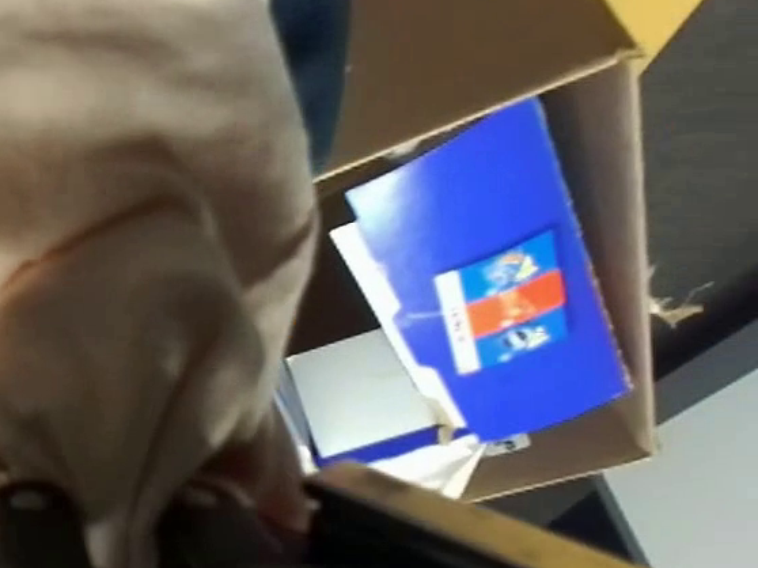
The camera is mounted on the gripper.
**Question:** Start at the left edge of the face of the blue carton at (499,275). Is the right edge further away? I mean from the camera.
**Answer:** yes

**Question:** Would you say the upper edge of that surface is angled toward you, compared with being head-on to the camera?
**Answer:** yes

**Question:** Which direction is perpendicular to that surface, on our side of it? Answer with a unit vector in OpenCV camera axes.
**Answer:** (0.32, 0.65, -0.69)

